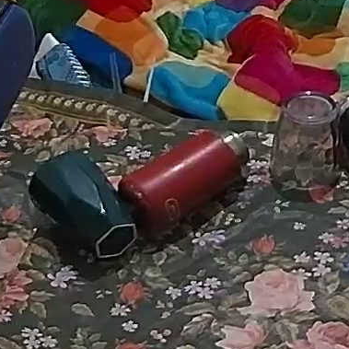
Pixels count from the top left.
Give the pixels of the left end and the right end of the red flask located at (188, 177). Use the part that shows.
(131, 215) and (243, 136)
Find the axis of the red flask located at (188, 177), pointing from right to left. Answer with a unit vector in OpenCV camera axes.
[-0.73, 0.54, -0.43]
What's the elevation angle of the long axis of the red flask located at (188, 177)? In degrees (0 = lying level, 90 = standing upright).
2°
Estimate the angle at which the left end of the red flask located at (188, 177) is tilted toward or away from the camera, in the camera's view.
27° toward the camera
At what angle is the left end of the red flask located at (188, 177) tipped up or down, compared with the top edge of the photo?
35° down
